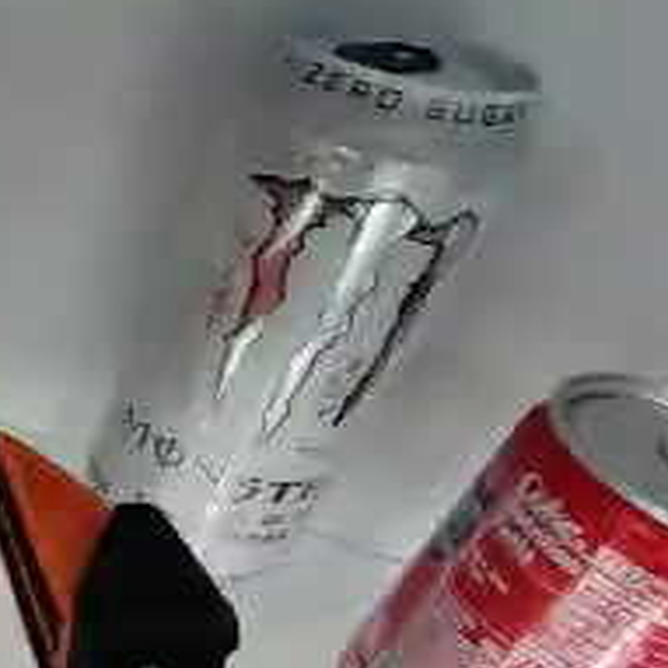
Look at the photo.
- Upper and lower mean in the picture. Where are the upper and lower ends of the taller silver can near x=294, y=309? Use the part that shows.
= x=434, y=34 and x=170, y=549
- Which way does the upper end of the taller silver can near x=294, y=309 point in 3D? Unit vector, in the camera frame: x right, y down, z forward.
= [0.39, -0.81, -0.44]
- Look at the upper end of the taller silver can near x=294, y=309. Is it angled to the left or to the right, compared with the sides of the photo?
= right
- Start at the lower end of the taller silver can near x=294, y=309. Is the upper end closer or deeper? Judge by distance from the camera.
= closer
